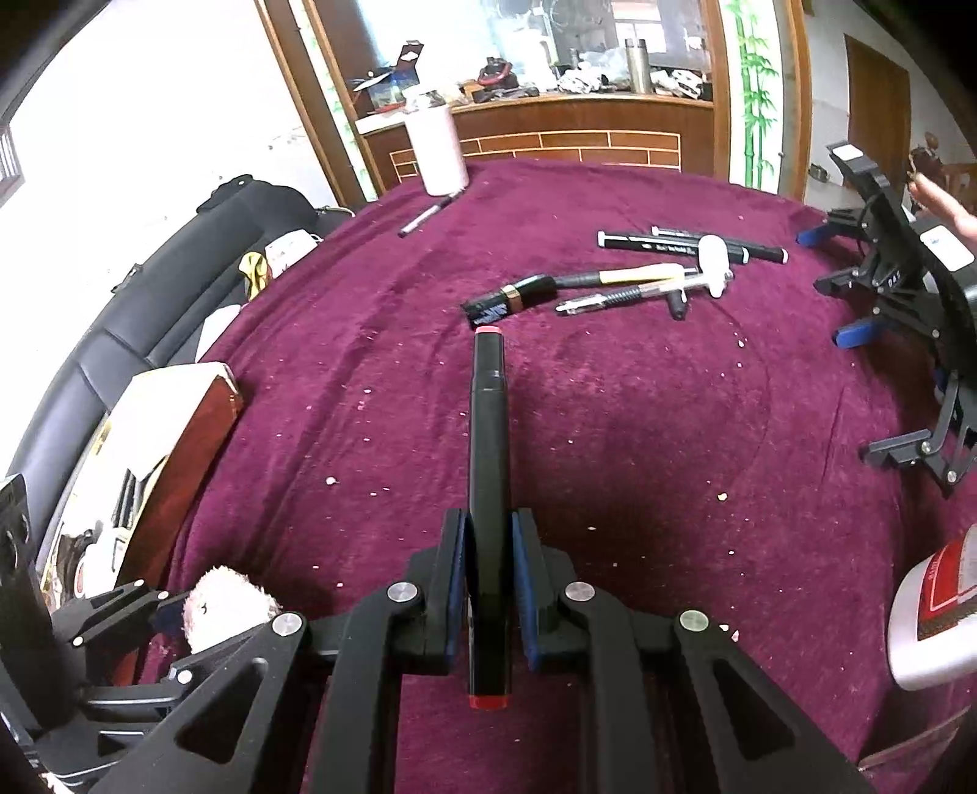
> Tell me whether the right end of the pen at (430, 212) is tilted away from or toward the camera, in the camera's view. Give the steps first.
Ends: right (463, 189); left (398, 236)
Axis, left to right (right, down, forward): (0.49, -0.73, 0.48)
Result: Away.
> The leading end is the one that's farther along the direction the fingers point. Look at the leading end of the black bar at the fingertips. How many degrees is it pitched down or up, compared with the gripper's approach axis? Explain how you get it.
Ends: upper (487, 327); lower (488, 708)
Axis, lower to upper (right, down, forward): (-0.01, -0.82, 0.57)
Fingers: (-0.02, -0.19, 0.98)
Result: Up by 44°.
